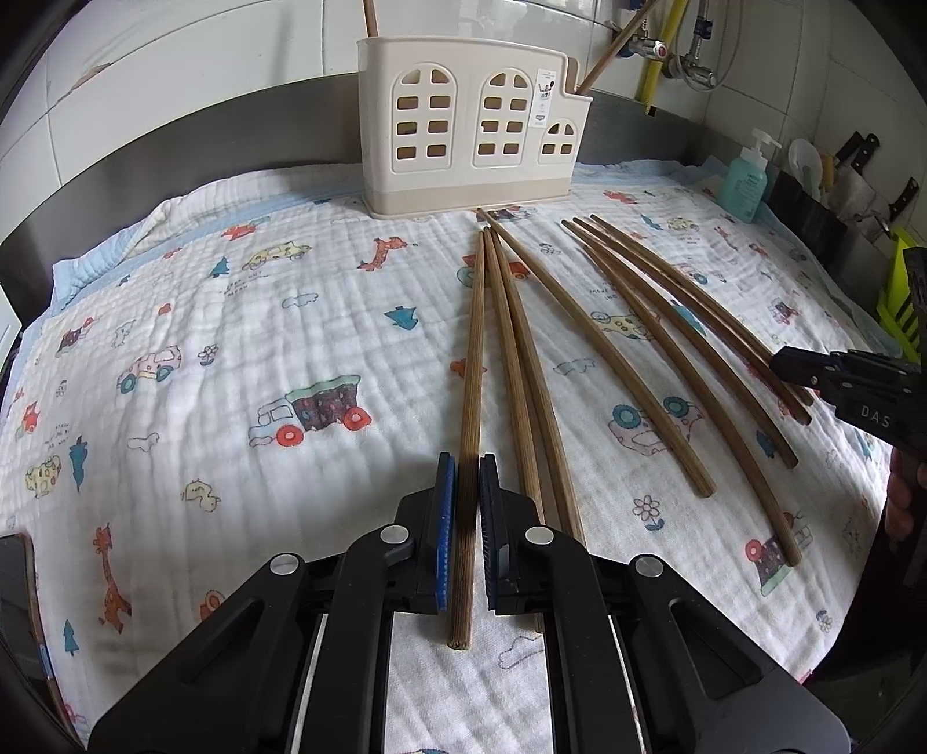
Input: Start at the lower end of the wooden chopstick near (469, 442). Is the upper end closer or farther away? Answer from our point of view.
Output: farther away
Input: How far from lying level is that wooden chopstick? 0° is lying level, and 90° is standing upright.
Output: 1 degree
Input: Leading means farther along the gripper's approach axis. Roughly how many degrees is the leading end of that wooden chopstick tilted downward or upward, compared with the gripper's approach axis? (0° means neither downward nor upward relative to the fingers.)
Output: up by 36 degrees
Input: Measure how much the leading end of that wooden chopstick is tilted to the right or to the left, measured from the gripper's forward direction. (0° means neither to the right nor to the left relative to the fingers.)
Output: right by 4 degrees
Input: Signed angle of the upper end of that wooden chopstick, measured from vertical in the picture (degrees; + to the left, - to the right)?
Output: -3
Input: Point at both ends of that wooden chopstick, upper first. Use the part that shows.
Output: (480, 233) and (457, 649)
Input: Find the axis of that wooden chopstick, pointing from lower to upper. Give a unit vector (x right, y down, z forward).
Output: [0.06, -0.79, 0.62]
